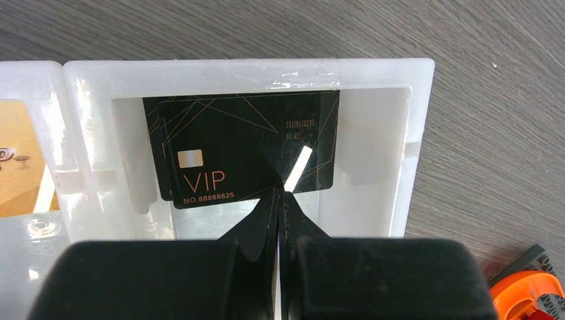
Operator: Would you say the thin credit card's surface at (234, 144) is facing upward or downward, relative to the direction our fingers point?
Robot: Upward.
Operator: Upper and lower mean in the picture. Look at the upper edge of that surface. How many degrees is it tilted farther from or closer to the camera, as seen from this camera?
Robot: Closer to the camera by 21°.
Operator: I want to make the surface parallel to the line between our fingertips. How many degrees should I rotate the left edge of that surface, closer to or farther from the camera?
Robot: Turn it farther from the camera by 16°.
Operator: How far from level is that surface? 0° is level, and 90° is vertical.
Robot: 4°.
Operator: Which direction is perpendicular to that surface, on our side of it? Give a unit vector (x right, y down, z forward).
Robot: [0.27, 0.40, -0.87]
